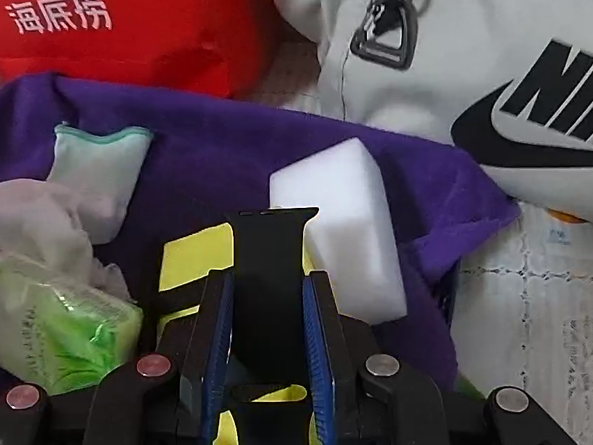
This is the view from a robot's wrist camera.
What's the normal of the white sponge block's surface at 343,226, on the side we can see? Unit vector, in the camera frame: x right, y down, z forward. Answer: x=-0.37, y=-0.47, z=-0.80
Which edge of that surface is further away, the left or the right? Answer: the left edge
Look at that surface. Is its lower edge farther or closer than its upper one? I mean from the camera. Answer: closer
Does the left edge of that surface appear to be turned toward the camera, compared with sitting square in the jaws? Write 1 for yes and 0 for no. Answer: 0
